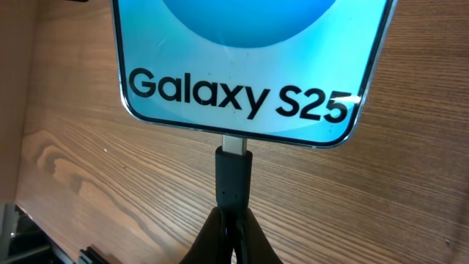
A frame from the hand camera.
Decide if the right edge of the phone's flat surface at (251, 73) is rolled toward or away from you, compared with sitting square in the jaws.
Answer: Toward me.
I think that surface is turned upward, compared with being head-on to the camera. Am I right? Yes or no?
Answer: No.
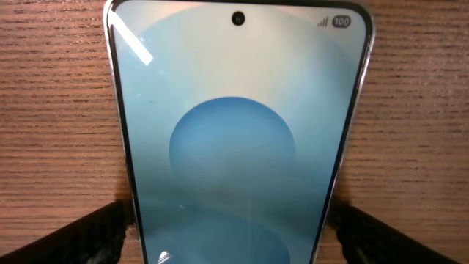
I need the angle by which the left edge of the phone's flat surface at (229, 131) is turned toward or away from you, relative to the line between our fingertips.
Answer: 0°.
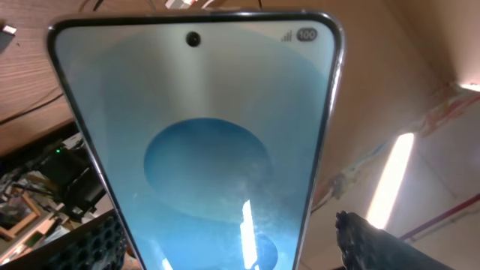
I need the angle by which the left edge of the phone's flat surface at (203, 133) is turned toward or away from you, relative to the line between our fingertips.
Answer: 2° toward me.
